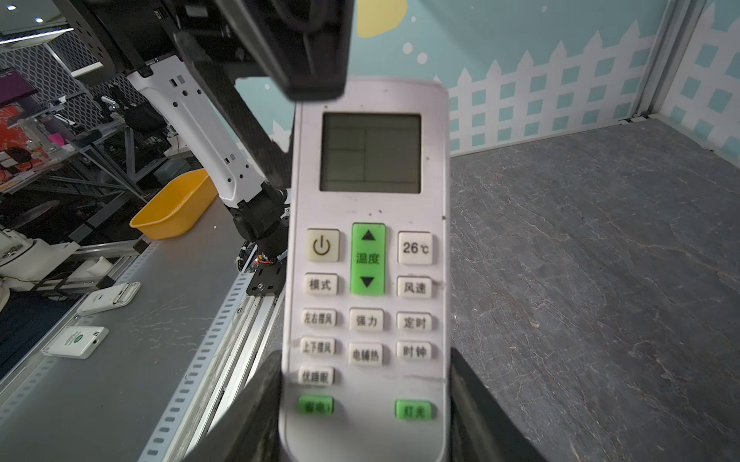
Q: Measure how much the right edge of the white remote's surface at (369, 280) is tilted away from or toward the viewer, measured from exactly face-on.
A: 0 degrees.
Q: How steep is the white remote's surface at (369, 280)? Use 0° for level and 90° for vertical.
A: 46 degrees.
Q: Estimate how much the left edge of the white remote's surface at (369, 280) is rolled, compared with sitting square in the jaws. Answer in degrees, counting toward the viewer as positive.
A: -2
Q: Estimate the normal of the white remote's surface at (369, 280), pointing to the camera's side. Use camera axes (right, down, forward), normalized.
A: x=0.00, y=-0.04, z=-1.00
